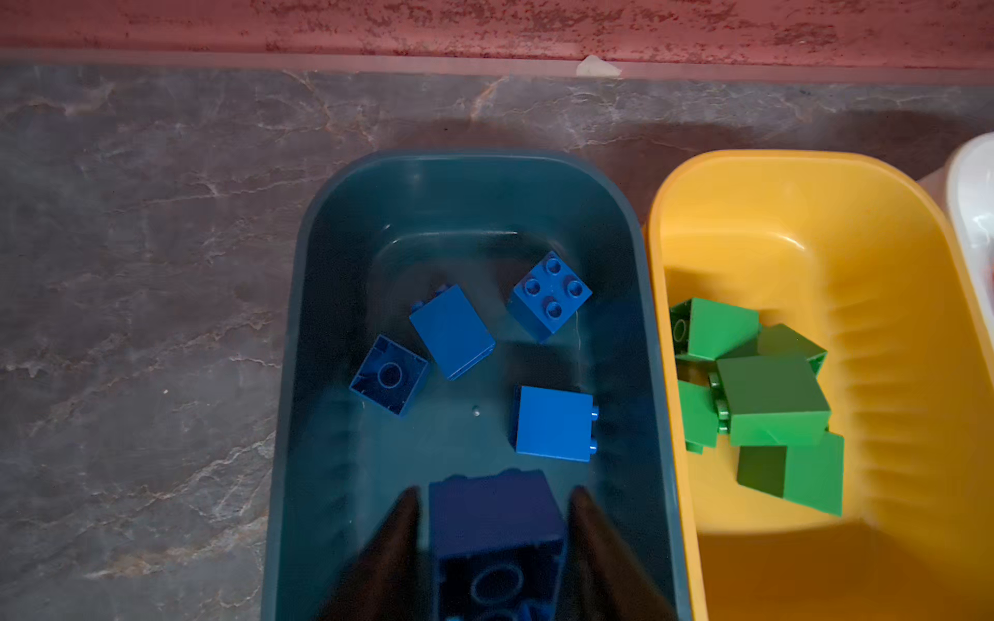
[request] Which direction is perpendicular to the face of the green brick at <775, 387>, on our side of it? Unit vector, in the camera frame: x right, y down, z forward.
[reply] [-0.39, -0.62, -0.68]
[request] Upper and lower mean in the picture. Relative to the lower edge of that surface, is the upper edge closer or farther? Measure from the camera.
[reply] farther
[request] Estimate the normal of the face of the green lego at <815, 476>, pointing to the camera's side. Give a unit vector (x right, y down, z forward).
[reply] [0.07, -0.21, -0.97]
